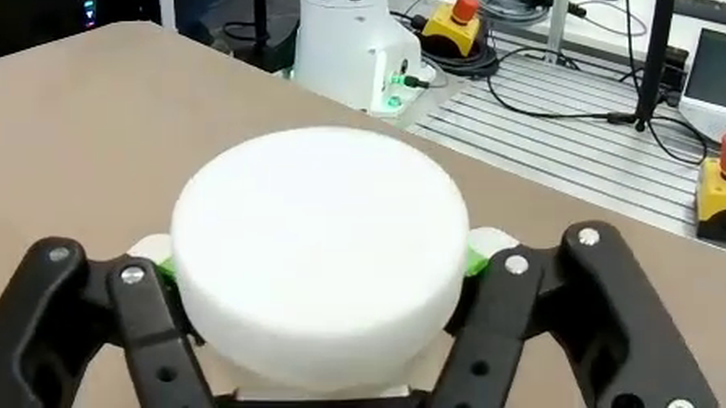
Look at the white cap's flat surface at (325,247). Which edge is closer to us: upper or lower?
lower
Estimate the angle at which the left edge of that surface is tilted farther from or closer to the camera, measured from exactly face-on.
farther by 5°
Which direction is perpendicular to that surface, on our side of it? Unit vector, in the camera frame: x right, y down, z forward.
x=-0.02, y=-0.70, z=-0.72
